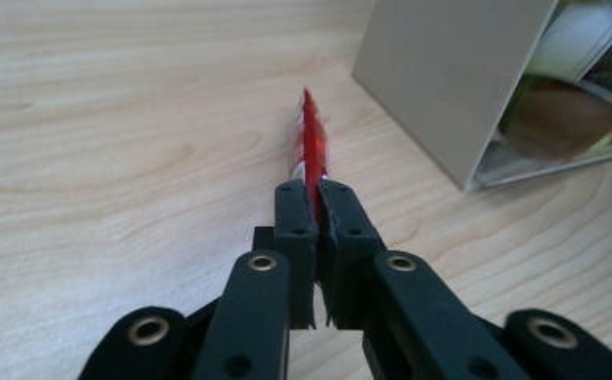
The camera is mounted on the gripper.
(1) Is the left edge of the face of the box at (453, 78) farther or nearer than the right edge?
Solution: farther
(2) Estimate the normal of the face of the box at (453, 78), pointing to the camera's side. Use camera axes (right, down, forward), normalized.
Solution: (-0.85, 0.25, -0.47)
